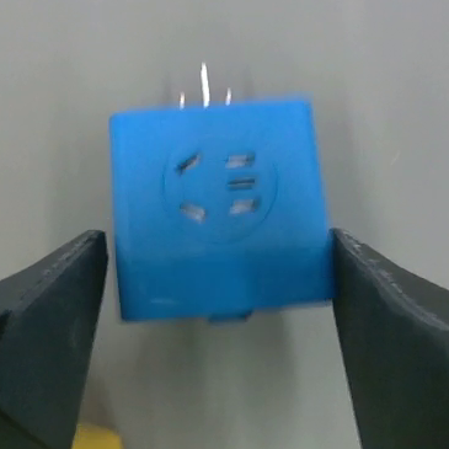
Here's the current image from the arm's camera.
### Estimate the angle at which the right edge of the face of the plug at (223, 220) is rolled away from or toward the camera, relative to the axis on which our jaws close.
2 degrees away.

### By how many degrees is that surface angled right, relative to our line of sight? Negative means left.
3

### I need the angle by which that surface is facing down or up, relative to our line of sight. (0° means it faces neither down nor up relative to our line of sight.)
8 degrees up.

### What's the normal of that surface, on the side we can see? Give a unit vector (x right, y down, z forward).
(0.05, -0.13, -0.99)

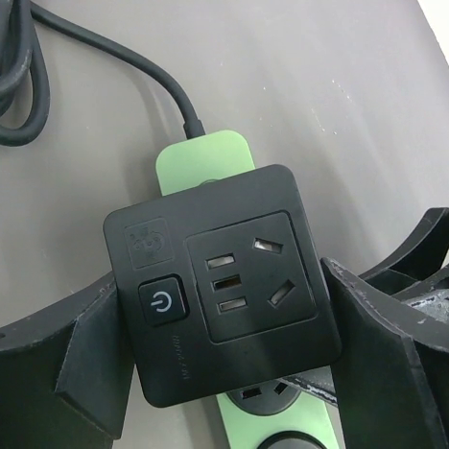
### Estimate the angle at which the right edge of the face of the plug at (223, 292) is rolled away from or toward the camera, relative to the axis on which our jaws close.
2 degrees away.

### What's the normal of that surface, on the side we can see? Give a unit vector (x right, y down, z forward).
(-0.01, -0.08, -1.00)

